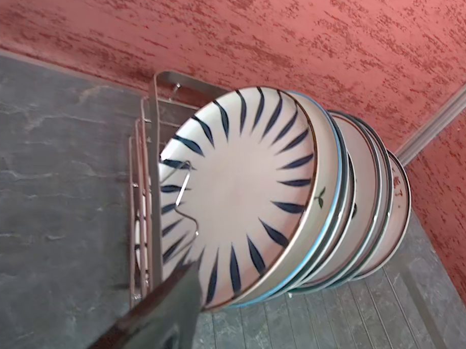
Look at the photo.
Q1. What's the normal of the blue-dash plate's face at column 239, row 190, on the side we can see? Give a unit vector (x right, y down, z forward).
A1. x=-0.62, y=-0.35, z=-0.70

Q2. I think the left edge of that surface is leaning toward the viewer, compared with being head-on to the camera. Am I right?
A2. No.

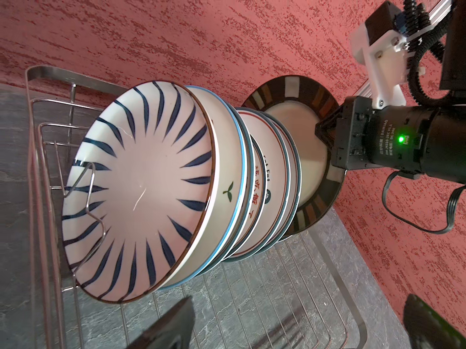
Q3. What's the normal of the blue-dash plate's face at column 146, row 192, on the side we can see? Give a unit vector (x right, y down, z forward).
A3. x=-0.58, y=-0.24, z=-0.78

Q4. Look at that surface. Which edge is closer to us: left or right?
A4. The right edge.

